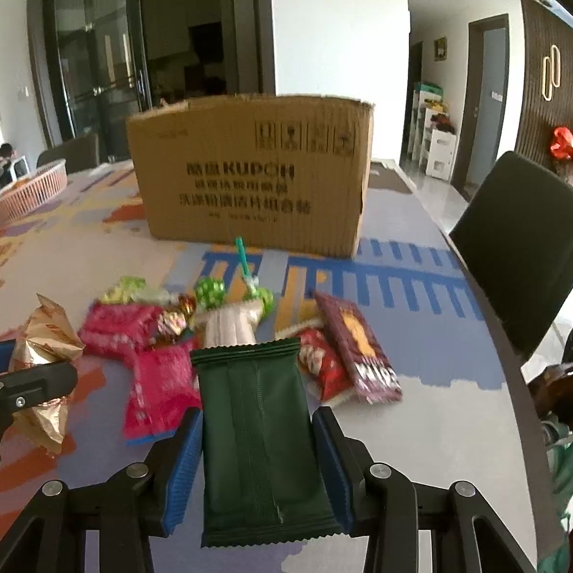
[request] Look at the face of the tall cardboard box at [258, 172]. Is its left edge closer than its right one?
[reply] Nope
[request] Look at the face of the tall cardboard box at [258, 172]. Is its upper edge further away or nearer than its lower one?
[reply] Nearer
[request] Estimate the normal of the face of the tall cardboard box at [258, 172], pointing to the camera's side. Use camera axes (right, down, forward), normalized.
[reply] [-0.22, 0.64, -0.73]
